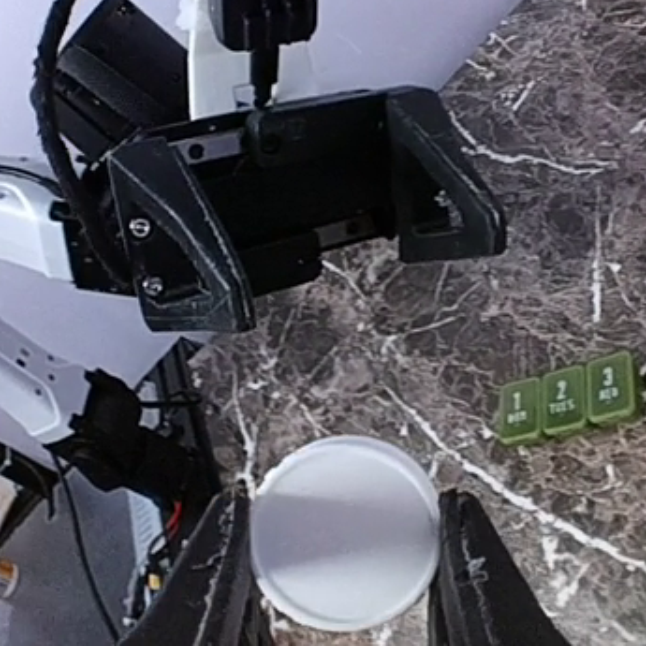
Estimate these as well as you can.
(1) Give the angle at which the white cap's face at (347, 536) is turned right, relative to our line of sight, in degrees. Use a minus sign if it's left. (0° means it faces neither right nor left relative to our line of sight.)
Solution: -2
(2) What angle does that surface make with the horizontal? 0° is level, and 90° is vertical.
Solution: 48 degrees
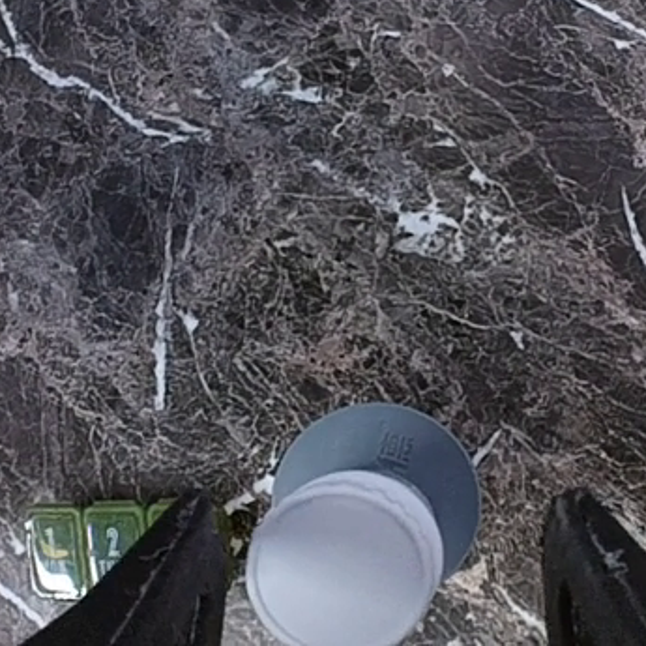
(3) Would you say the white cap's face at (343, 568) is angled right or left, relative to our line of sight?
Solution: left
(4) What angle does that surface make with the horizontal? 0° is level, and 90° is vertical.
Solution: 8 degrees
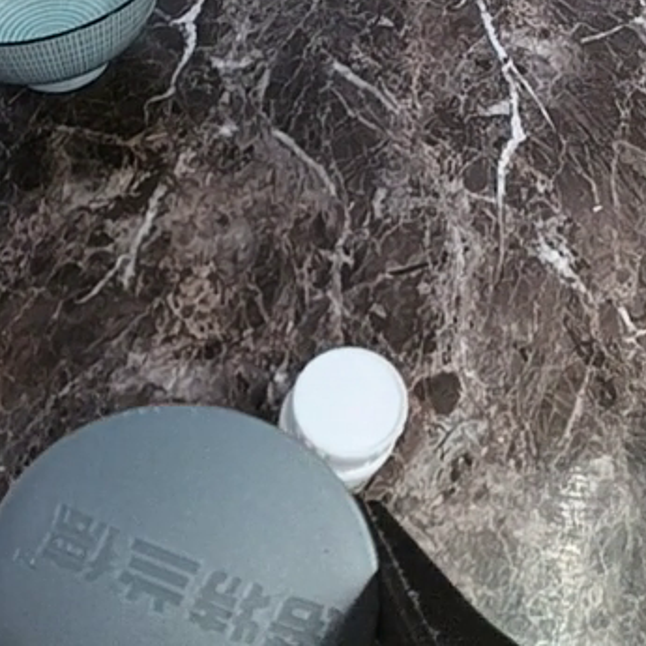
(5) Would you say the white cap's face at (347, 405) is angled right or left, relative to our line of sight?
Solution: right
